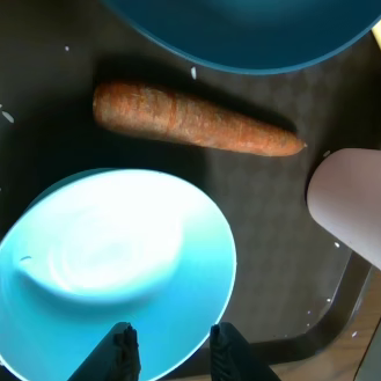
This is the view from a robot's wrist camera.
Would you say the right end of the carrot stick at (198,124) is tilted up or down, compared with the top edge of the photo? Down.
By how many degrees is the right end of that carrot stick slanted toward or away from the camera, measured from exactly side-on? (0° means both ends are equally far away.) Away by 35 degrees.
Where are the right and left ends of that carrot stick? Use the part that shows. (303,149) and (93,99)
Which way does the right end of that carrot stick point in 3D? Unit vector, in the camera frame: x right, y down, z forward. x=0.83, y=0.11, z=0.55
